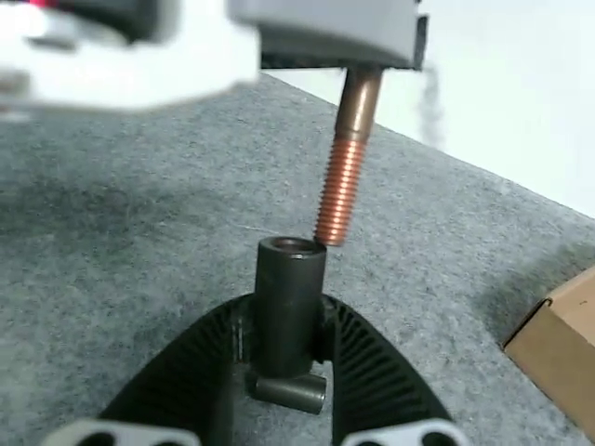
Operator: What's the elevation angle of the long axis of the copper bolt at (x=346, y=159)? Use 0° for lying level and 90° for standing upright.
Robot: 53°
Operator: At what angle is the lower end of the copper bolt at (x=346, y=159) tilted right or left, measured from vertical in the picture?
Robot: left by 12°
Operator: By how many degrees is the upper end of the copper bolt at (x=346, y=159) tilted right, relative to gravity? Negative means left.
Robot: -6
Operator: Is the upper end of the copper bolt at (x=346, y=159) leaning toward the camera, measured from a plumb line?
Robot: no
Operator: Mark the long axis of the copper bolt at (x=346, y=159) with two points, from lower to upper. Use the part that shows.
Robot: (x=328, y=245) and (x=366, y=66)
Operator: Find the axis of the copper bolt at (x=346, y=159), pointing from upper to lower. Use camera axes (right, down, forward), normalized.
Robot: (-0.20, 0.98, 0.04)
